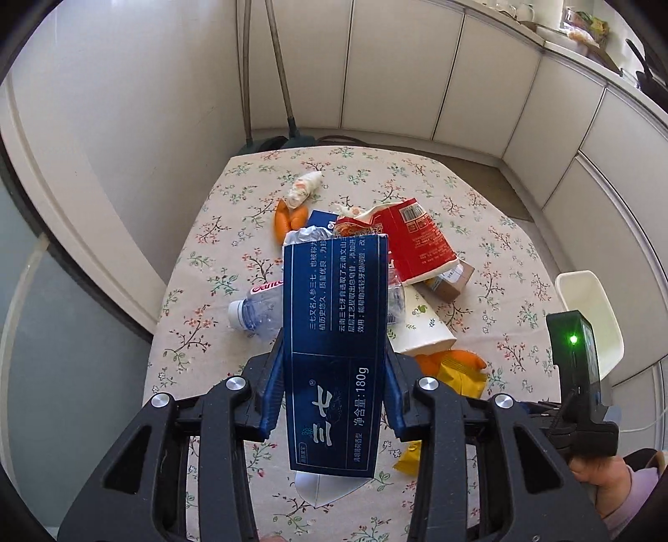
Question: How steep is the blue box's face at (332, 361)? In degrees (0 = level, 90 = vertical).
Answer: 33°

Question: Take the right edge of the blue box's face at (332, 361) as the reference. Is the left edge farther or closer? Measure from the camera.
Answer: farther

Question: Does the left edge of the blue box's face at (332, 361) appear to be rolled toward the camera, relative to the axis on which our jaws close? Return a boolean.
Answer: false

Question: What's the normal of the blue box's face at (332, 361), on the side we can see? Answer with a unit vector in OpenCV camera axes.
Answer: (-0.20, -0.08, -0.98)

